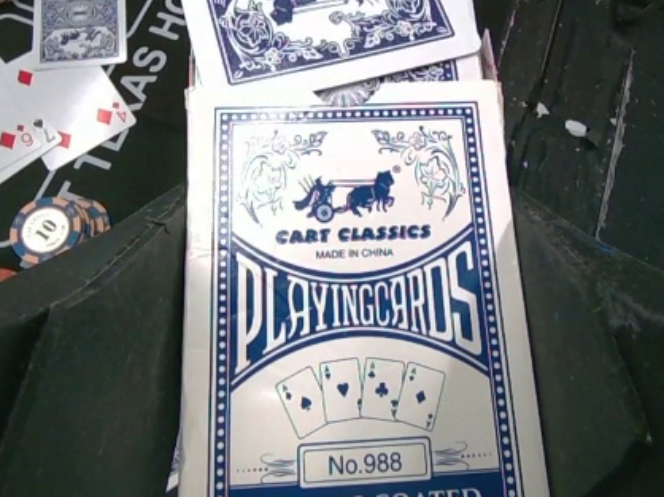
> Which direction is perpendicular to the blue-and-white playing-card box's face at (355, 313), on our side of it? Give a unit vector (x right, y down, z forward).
x=0.01, y=-0.19, z=-0.98
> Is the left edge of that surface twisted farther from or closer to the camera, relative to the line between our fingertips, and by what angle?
3° closer
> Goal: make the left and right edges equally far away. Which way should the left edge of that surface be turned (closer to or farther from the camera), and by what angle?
turn it 3° farther from the camera
